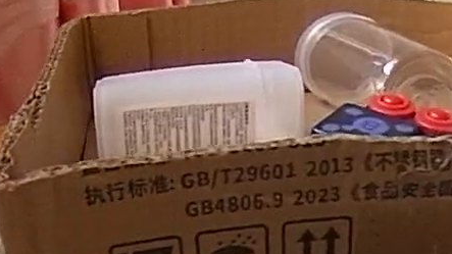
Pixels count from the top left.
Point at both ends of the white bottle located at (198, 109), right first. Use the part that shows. (303, 98) and (94, 125)
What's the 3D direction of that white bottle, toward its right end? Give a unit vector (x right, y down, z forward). [0.99, -0.11, 0.09]
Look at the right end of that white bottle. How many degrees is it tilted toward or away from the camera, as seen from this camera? Away from the camera by 4 degrees
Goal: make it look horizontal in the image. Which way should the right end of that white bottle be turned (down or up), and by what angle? Turn it down by 7 degrees
